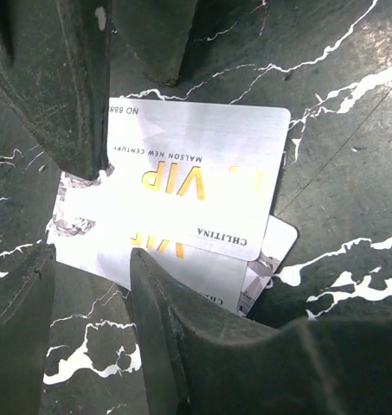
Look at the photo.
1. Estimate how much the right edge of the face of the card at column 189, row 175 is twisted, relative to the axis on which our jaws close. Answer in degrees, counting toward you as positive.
28
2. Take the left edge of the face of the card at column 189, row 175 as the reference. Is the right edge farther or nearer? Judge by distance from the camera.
nearer
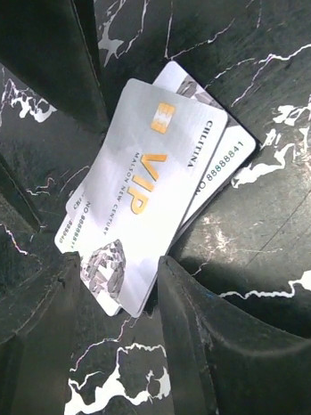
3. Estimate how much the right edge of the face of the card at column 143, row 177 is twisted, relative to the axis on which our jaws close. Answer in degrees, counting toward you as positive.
43
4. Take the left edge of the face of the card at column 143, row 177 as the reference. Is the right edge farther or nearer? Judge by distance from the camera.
nearer
